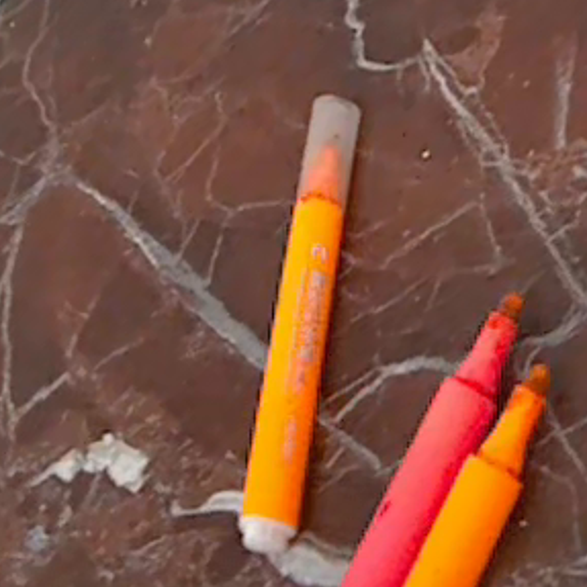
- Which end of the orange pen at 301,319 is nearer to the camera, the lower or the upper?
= the lower end
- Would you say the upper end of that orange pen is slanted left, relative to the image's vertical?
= no
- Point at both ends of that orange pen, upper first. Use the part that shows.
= 337,97 and 262,553
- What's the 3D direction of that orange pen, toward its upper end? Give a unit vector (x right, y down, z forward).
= (0.16, -0.89, 0.44)
